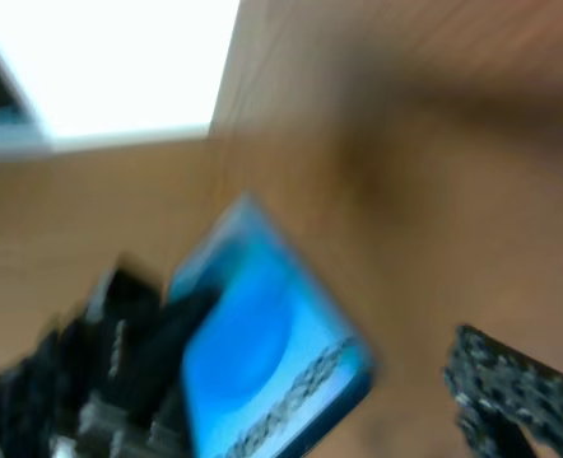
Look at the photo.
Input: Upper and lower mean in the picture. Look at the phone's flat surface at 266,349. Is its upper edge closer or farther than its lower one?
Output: Farther.
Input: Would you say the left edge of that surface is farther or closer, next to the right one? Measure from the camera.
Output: Farther.
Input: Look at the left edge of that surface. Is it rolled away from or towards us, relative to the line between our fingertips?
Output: Away from us.
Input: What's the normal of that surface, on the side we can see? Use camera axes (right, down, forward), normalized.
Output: (-0.65, -0.54, -0.54)
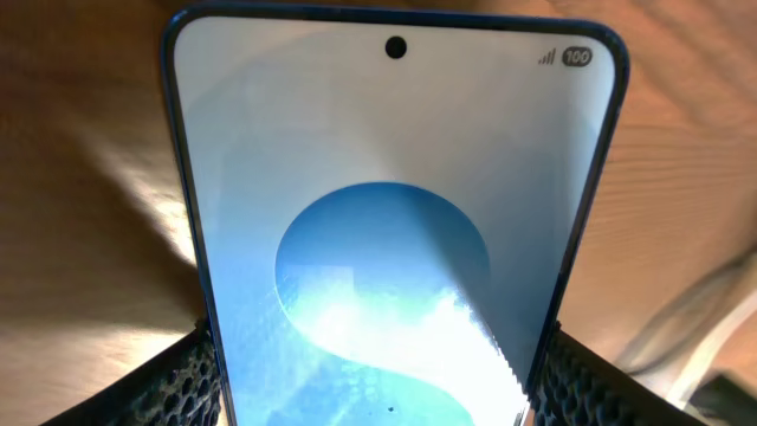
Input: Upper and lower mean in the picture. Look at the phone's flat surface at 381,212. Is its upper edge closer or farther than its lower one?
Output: Closer.
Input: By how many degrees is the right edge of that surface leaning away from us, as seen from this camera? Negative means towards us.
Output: 1
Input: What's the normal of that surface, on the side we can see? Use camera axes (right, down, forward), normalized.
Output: (0.02, 0.41, -0.91)
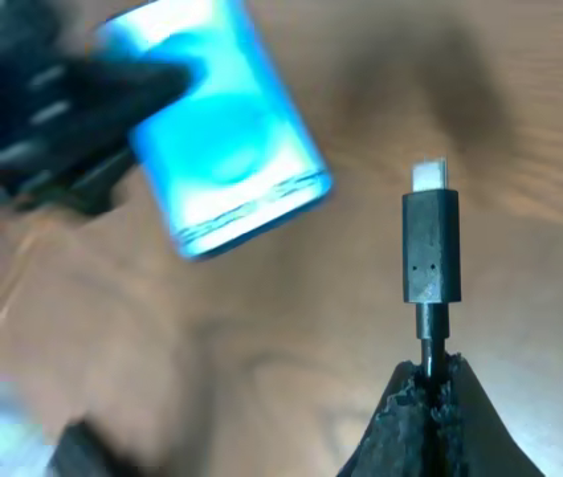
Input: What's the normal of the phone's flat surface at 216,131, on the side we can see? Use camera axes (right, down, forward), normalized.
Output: (-0.25, -0.25, -0.94)
